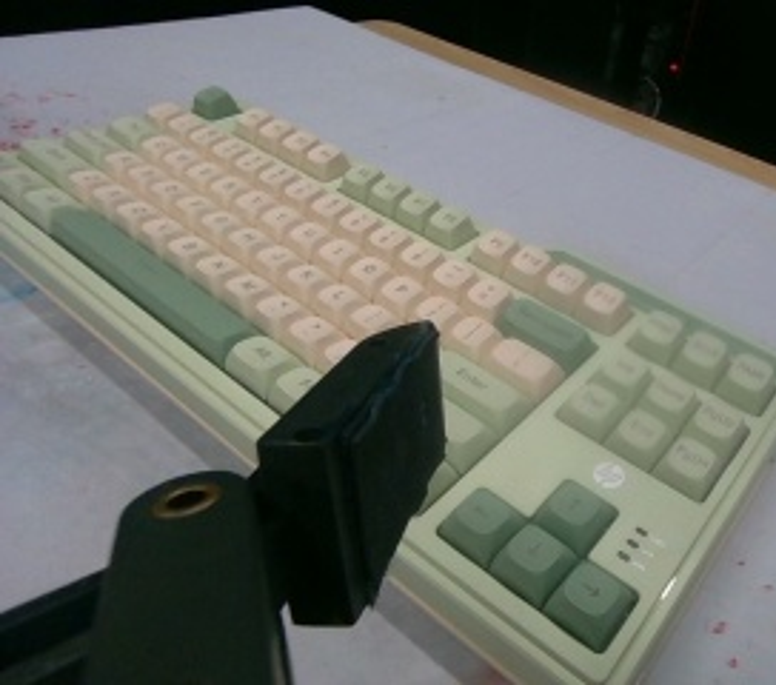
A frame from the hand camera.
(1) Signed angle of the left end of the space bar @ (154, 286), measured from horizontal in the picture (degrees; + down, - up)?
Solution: -37
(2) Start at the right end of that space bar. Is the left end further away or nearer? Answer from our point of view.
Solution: further away
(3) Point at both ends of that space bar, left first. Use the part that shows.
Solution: (54, 212) and (238, 349)
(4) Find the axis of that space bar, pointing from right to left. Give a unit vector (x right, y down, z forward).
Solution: x=-0.66, y=-0.45, z=0.60
